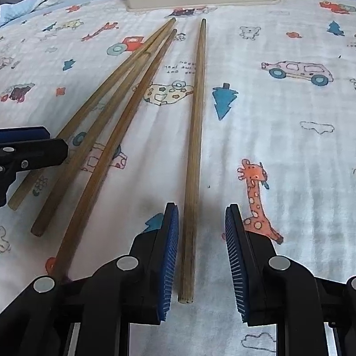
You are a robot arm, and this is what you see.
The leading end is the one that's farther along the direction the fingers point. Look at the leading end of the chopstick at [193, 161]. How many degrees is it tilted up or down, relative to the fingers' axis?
Up by 38 deg
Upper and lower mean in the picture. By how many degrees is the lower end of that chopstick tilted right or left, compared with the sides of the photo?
Left by 4 deg
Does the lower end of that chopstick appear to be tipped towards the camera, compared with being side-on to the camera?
Yes
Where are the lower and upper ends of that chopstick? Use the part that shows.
[185, 303] and [203, 19]
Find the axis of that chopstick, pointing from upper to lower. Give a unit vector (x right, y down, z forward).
[-0.08, 0.86, -0.50]
